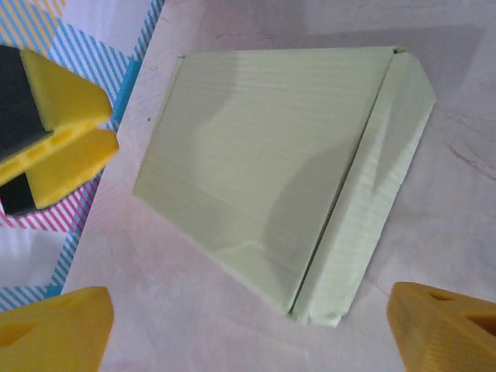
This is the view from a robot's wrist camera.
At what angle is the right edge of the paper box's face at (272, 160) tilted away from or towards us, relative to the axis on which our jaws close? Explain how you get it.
Normal (right, down, forward): [-0.65, -0.22, -0.73]
Line between the fingertips: [1.00, -0.01, 0.00]
Result: 40° towards us
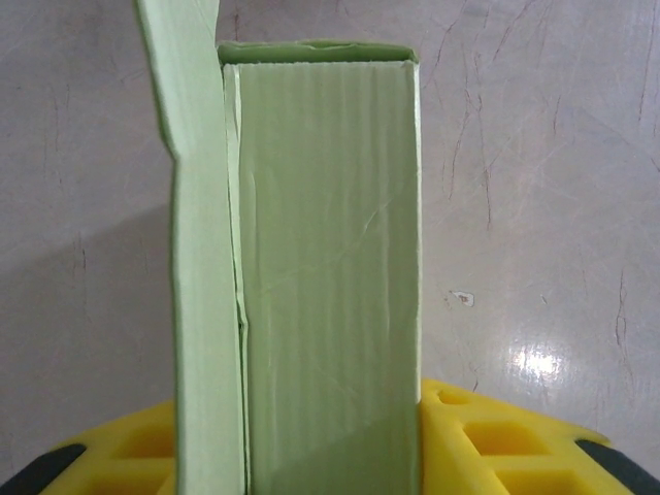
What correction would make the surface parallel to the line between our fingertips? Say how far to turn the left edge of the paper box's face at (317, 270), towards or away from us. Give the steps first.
Normal (right, down, forward): [0.03, 0.00, -1.00]
Line between the fingertips: [1.00, -0.01, 0.01]
Result: turn it 1° away from us
